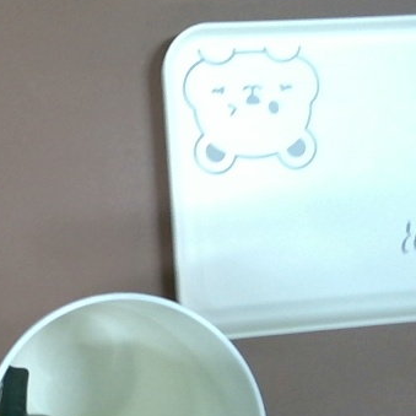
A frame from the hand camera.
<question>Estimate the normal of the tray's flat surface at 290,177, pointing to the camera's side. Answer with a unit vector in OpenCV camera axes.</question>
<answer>(0.43, -0.03, -0.90)</answer>
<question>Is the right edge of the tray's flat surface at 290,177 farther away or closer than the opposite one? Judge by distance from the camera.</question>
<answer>farther away</answer>
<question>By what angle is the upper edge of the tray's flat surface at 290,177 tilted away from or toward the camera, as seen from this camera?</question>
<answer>away by 6 degrees</answer>
